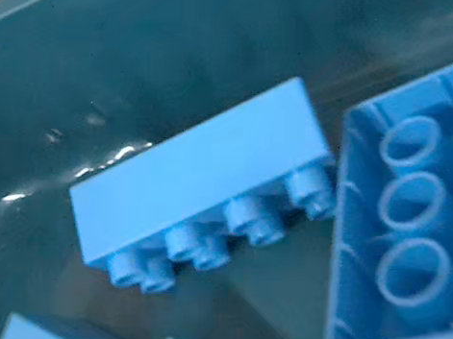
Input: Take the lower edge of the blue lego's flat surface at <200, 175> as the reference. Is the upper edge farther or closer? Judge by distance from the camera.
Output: farther
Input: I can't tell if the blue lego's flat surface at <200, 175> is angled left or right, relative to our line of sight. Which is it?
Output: left
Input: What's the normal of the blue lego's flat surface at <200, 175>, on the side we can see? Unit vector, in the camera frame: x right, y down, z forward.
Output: x=-0.36, y=-0.24, z=-0.90
